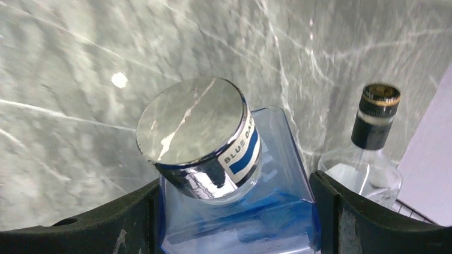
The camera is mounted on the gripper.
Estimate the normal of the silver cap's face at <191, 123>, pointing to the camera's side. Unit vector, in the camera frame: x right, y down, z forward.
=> x=-0.28, y=-0.56, z=-0.78
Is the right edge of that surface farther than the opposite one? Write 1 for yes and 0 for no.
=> 0
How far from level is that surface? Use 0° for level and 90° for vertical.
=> 78°
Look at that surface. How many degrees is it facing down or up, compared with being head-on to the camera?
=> 38° up
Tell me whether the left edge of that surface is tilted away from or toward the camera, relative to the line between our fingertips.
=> Away from the camera
